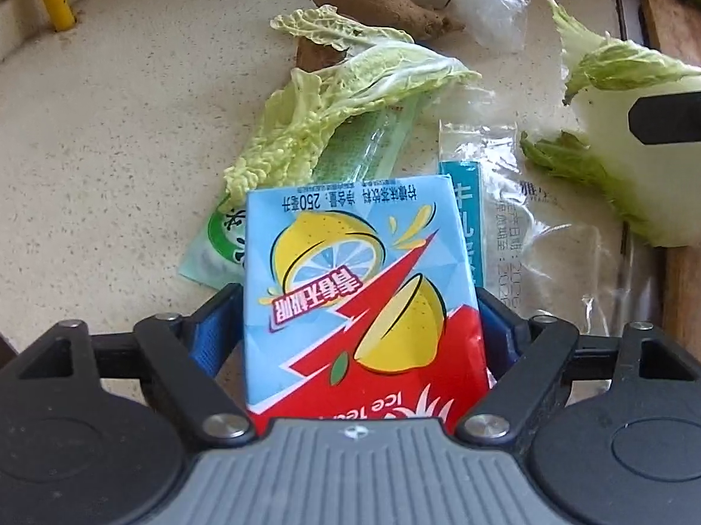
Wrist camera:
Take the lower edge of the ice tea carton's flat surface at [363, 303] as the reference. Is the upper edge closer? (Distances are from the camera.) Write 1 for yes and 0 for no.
0

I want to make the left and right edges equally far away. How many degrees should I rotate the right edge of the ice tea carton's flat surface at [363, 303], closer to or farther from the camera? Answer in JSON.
{"turn": "farther", "degrees": 1}

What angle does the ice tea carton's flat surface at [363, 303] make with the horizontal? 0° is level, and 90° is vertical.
7 degrees

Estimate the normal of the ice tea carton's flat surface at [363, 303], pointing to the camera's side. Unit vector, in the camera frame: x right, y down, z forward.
x=-0.04, y=-0.35, z=-0.94

